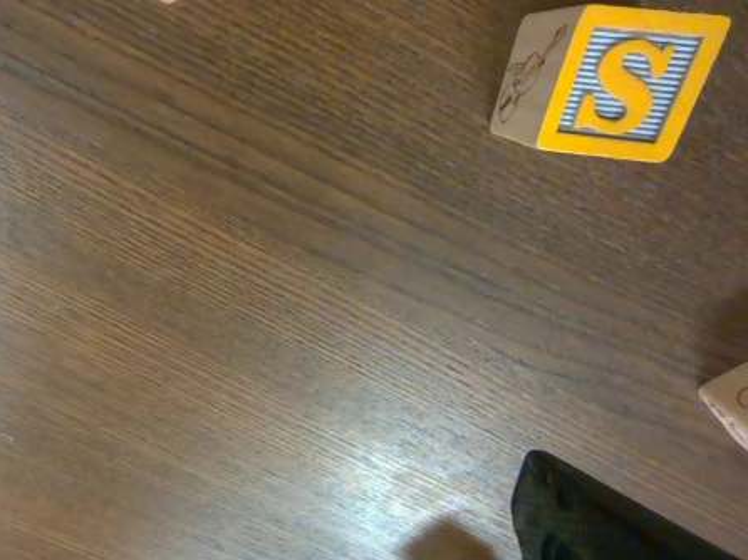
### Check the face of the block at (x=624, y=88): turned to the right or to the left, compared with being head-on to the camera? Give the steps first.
Normal (right, down, forward): (0.16, 0.39, -0.90)
Result: right

